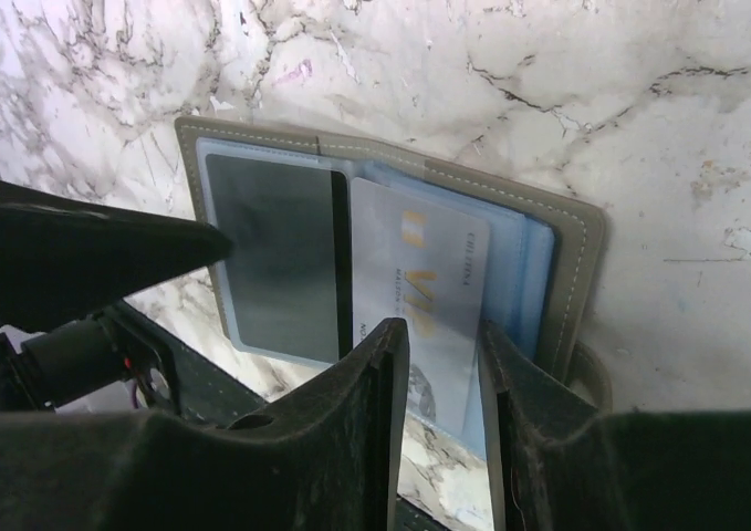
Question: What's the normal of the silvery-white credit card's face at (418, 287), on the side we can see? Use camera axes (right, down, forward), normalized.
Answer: x=-0.68, y=0.34, z=-0.65

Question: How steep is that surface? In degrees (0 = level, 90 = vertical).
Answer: 3 degrees

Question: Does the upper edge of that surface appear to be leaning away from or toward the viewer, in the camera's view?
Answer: toward

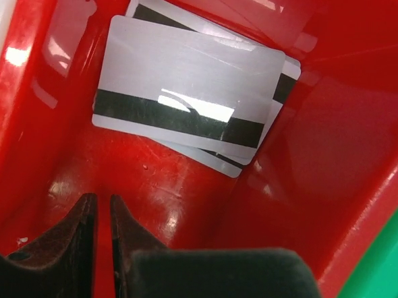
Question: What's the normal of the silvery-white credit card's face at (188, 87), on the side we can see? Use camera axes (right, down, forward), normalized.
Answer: x=0.22, y=0.17, z=-0.96

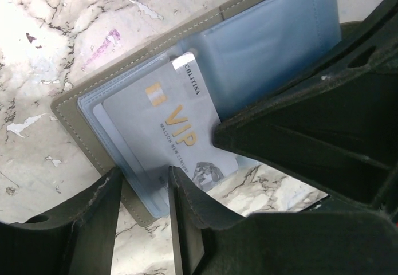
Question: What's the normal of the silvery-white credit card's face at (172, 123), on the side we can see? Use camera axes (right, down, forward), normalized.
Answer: x=0.36, y=0.35, z=-0.86

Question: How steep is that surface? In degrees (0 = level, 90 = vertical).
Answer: 3 degrees

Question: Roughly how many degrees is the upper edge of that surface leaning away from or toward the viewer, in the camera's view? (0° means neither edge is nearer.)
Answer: 18 degrees toward

